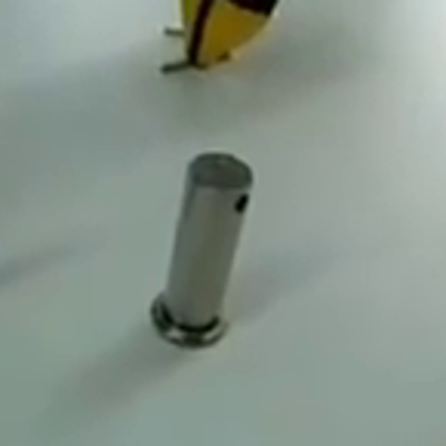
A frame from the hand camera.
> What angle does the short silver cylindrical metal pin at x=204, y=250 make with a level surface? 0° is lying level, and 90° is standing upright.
90 degrees.
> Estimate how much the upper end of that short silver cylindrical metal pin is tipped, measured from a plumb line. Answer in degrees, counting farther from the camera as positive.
0
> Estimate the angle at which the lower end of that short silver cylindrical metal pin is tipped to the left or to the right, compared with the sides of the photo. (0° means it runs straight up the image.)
Left by 13 degrees.
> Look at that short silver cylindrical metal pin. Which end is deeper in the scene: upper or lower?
Lower.
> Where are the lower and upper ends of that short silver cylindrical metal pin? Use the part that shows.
x=181, y=345 and x=226, y=154
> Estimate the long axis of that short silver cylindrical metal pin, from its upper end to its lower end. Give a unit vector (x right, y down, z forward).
(-0.18, 0.75, 0.64)
